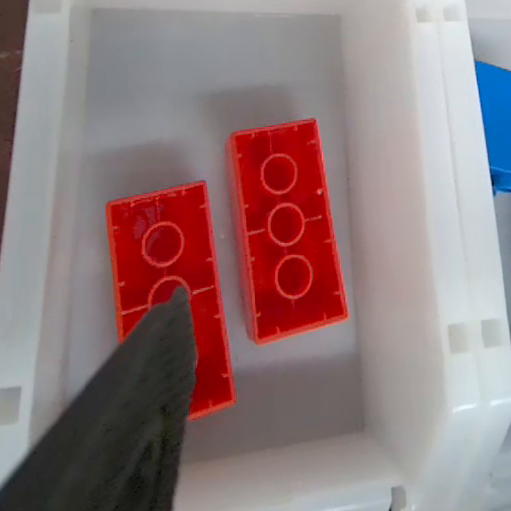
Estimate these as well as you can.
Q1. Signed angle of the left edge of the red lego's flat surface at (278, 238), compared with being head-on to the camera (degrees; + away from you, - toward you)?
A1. -6

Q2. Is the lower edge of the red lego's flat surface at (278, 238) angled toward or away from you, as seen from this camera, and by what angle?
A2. 2 deg toward me.

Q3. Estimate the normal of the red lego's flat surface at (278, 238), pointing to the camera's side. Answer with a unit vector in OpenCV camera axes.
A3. x=0.07, y=-0.01, z=-1.00

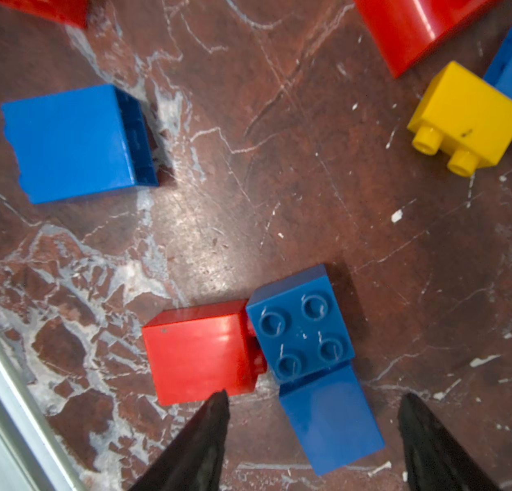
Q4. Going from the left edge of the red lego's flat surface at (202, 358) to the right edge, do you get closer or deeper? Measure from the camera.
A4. Closer.

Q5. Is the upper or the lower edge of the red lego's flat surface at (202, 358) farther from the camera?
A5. The lower edge.

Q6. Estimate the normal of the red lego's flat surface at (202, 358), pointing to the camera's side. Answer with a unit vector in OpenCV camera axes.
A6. x=-0.16, y=0.17, z=-0.97

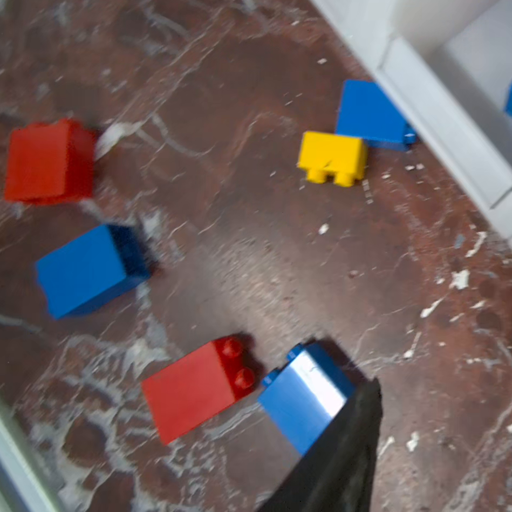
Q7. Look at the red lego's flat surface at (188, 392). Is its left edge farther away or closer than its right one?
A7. Farther away.

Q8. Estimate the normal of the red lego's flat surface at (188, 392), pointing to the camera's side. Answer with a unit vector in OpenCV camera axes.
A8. x=-0.49, y=-0.03, z=-0.87

